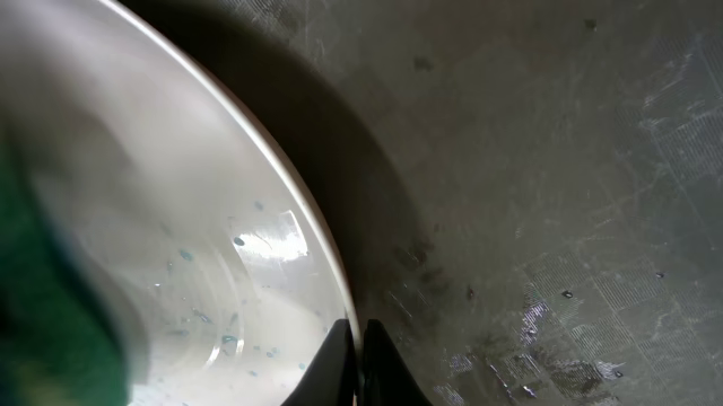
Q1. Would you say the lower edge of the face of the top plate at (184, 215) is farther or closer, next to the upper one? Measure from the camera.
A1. farther

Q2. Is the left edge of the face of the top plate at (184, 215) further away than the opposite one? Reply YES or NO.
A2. YES

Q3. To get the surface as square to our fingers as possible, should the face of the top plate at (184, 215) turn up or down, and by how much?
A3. 0°

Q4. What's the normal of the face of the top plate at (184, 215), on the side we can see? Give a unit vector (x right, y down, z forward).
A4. x=-0.18, y=0.41, z=-0.89

